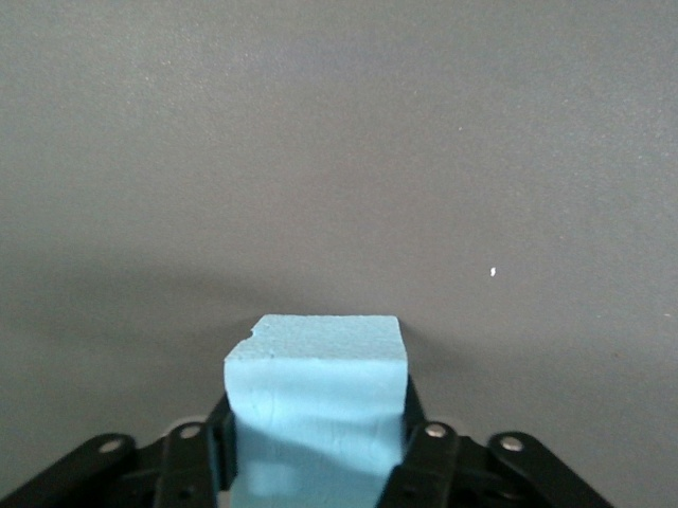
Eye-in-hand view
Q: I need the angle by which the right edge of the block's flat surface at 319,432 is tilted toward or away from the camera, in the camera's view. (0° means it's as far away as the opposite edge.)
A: 6° toward
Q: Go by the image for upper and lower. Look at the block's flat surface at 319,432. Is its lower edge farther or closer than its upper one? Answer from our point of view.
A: farther
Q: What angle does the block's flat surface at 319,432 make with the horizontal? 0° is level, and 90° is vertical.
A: 2°
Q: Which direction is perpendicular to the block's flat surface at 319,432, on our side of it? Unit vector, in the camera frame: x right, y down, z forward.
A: (-0.04, 0.08, -1.00)
